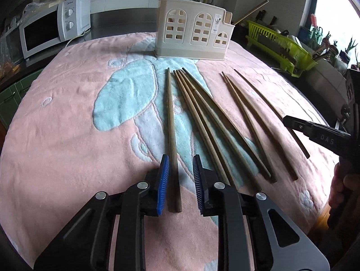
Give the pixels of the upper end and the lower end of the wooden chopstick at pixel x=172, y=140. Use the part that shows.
x=168, y=68 and x=178, y=212

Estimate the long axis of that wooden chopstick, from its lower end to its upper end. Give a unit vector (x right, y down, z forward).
x=-0.09, y=-0.82, z=0.56

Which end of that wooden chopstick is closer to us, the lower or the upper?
lower

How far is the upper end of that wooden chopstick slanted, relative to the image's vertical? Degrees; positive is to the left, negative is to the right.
4

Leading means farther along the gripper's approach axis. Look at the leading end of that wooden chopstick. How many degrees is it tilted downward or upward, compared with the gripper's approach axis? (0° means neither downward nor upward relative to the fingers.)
up by 36 degrees

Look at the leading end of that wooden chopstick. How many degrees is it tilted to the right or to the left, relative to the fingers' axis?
left by 6 degrees

